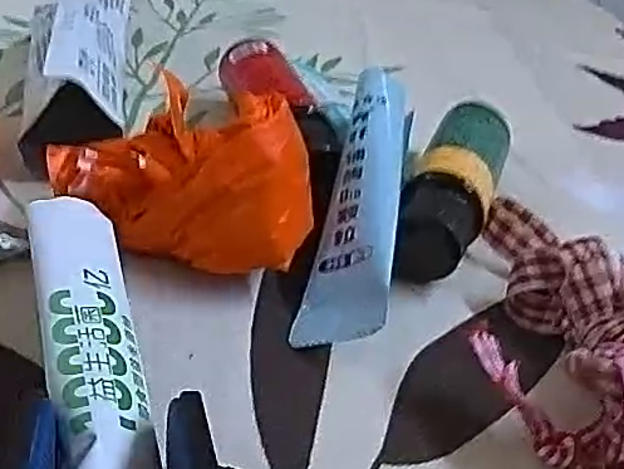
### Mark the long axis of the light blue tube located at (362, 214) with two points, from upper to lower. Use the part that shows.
(389, 70) and (330, 356)

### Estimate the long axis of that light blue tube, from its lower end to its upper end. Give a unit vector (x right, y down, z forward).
(0.20, -0.76, 0.61)

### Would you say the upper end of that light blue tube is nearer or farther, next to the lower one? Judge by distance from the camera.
Farther

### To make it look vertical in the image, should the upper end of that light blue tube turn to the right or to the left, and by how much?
Turn it left by 12 degrees

